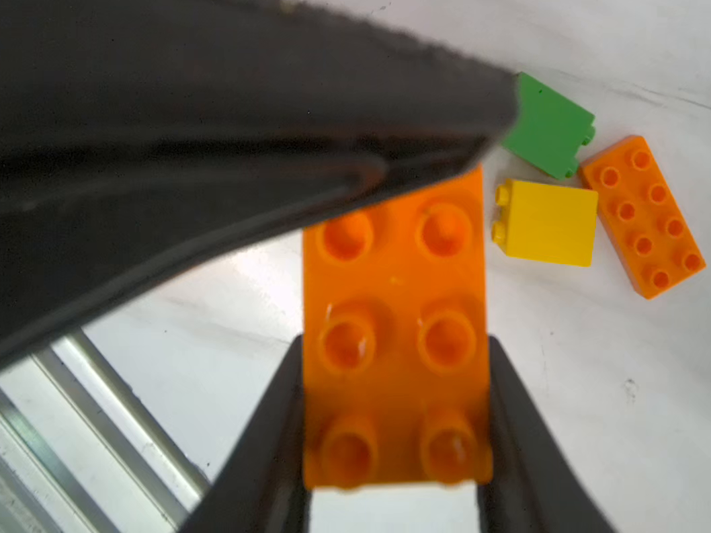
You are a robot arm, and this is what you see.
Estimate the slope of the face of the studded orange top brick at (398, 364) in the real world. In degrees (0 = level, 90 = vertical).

7°

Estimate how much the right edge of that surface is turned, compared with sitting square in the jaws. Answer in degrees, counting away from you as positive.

0

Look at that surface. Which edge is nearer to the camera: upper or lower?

the upper edge

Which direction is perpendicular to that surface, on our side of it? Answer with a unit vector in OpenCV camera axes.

(-0.10, 0.16, -0.98)

